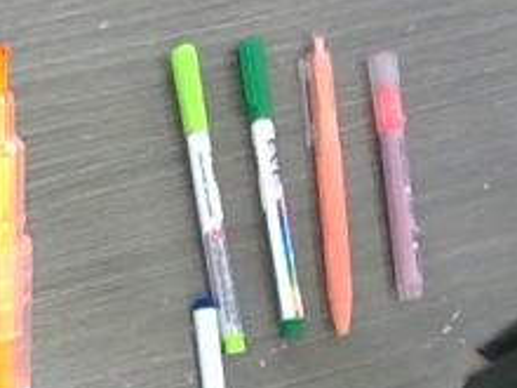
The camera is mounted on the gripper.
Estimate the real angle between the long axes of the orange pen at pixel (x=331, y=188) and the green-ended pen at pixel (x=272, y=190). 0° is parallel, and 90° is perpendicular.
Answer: 5°
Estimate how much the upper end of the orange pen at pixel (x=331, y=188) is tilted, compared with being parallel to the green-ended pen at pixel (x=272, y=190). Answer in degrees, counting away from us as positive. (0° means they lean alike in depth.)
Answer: 3
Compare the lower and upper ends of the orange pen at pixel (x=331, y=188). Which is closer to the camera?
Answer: Lower
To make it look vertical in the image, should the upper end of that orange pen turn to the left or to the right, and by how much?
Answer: Turn it 6° right
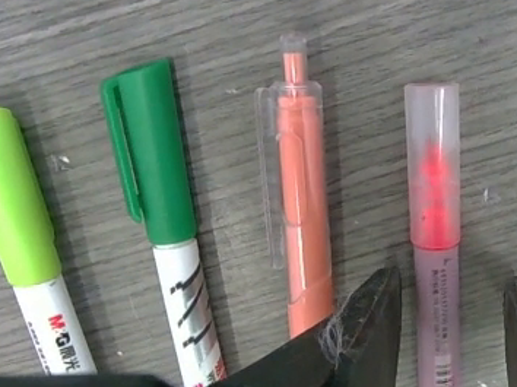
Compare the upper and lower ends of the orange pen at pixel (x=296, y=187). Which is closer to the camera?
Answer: Upper
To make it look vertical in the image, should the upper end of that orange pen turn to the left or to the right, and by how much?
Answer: Turn it 5° right
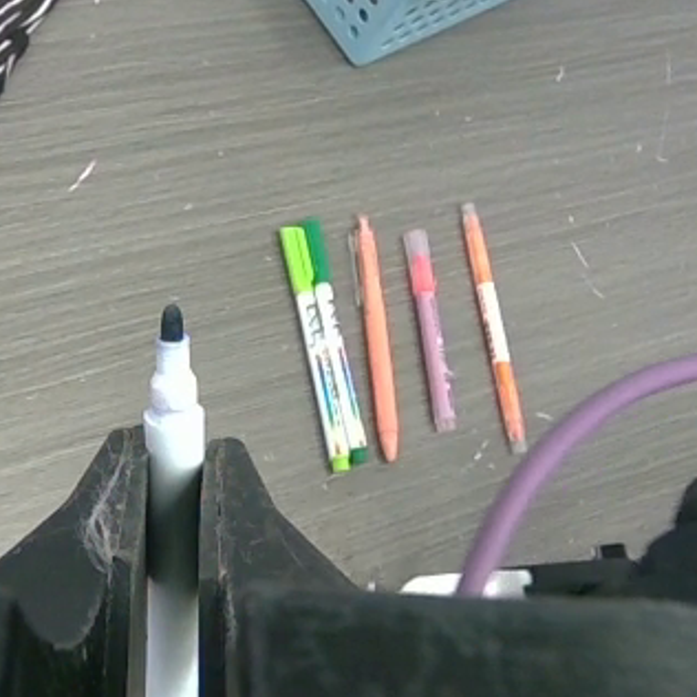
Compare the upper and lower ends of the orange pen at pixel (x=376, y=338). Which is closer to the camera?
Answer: Lower
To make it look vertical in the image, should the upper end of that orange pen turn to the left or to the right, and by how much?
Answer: Turn it 8° right
